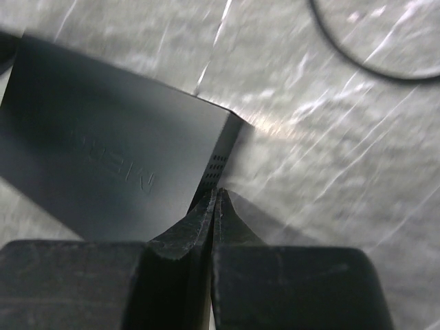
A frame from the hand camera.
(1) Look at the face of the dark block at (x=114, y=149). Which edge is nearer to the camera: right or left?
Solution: right
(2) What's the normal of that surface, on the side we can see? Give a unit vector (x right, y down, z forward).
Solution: x=-0.35, y=0.00, z=-0.94
